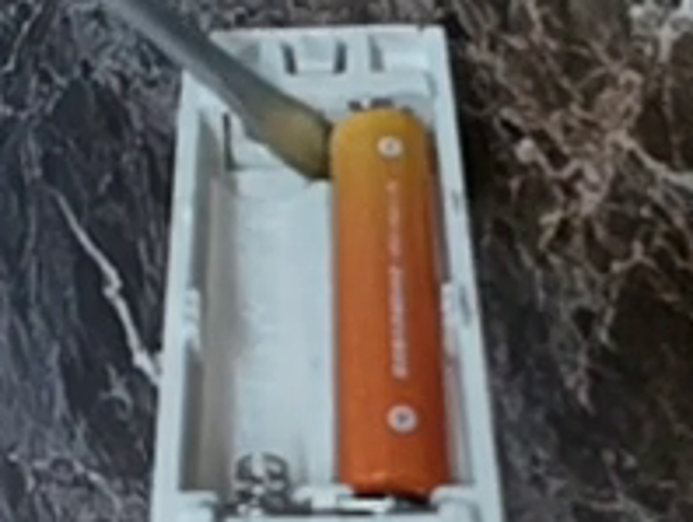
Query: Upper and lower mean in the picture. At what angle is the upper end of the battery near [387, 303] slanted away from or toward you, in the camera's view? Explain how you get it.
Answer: Ends: upper [383, 110]; lower [390, 496]
Axis, lower to upper (right, down, forward): x=0.00, y=-0.81, z=0.59
Result: away from me by 35 deg
